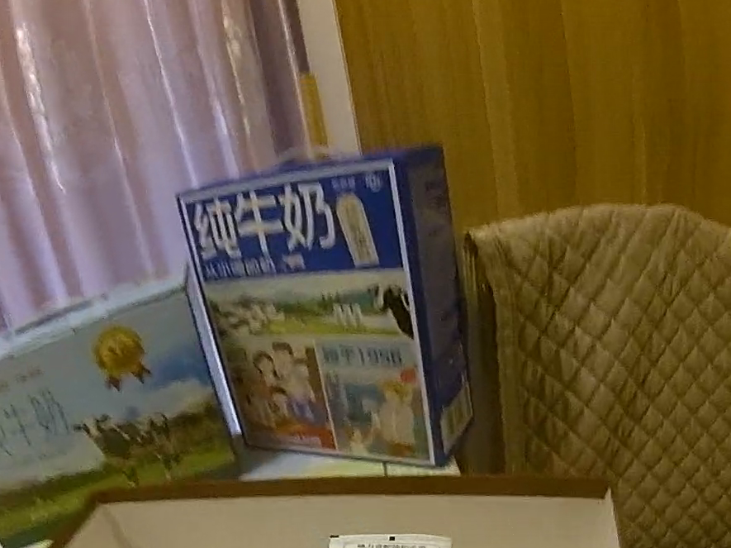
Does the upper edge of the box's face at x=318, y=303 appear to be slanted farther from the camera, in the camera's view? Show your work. Normal (right, down, forward): x=-0.43, y=0.28, z=-0.86
Result: no
